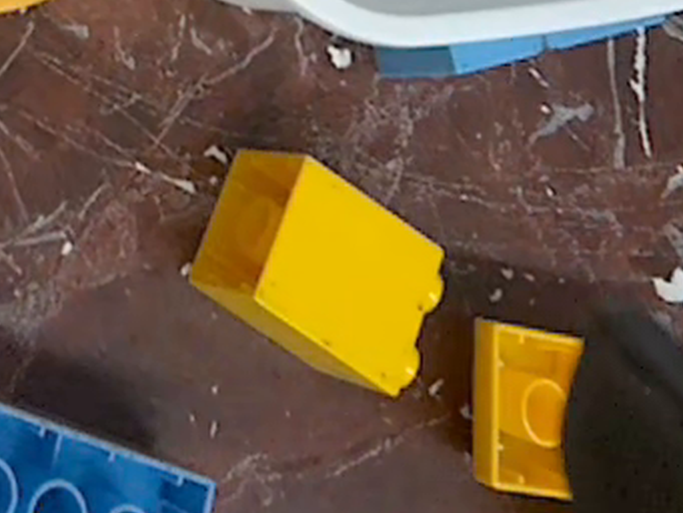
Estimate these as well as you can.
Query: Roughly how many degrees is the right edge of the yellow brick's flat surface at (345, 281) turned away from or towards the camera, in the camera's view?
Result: 34° away from the camera
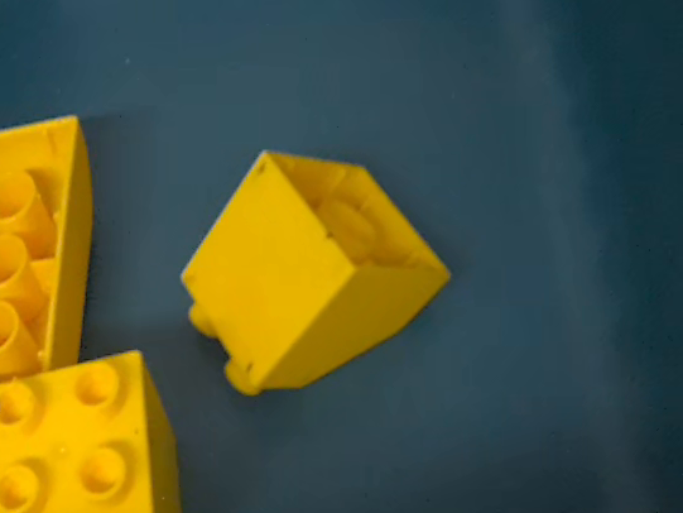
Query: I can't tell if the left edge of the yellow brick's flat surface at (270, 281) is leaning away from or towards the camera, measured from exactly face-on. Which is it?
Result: away from the camera
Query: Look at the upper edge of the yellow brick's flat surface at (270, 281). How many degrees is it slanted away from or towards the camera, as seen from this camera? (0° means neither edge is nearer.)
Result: 5° away from the camera
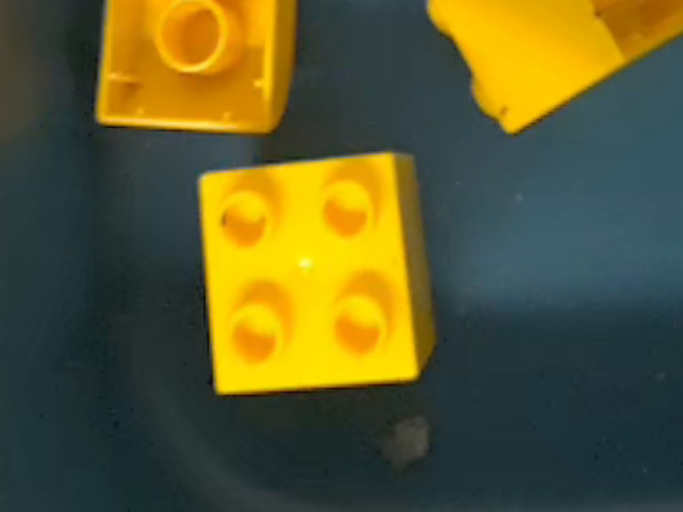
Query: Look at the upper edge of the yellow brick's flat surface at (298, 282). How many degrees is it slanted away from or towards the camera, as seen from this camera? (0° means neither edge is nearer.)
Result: 5° towards the camera
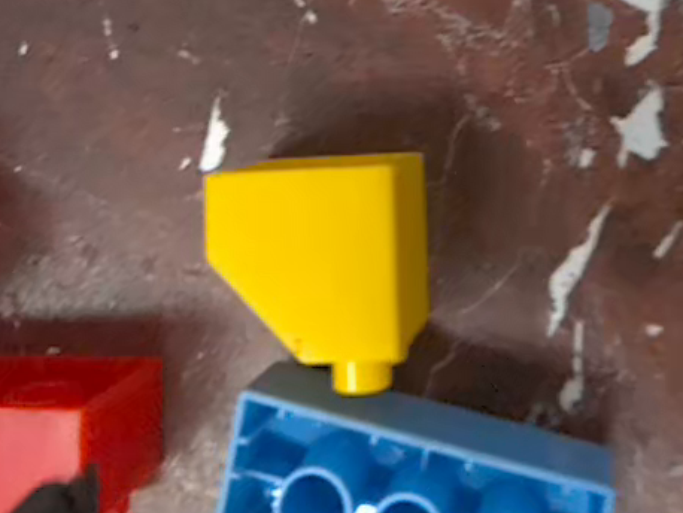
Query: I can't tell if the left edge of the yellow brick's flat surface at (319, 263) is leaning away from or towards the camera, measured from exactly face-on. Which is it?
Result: away from the camera
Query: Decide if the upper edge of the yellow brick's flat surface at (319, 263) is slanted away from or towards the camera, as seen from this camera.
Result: towards the camera
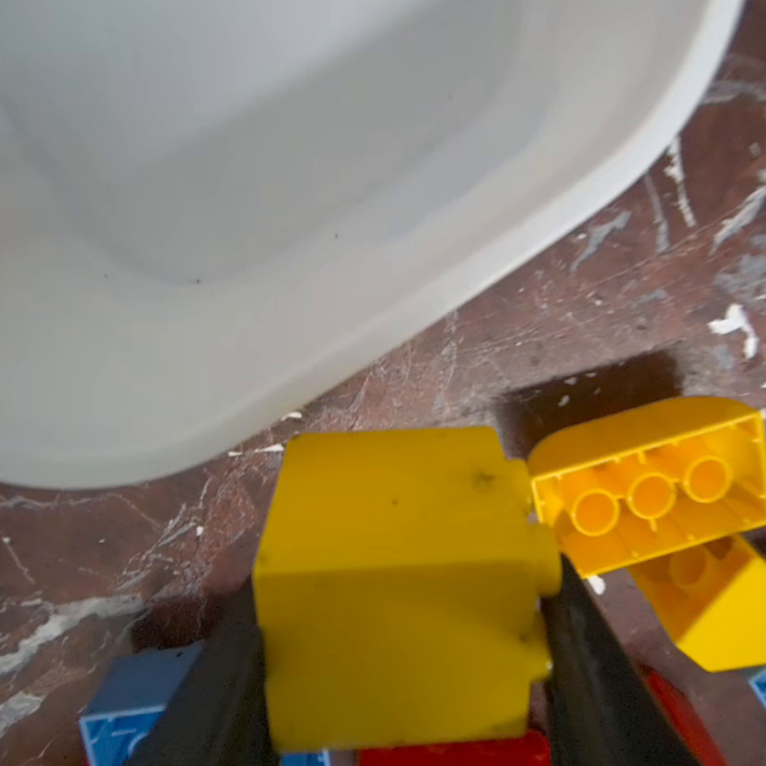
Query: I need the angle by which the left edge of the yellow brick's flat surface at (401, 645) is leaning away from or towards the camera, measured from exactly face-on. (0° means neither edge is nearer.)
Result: 3° towards the camera
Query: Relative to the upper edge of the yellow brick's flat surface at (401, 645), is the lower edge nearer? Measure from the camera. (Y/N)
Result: N
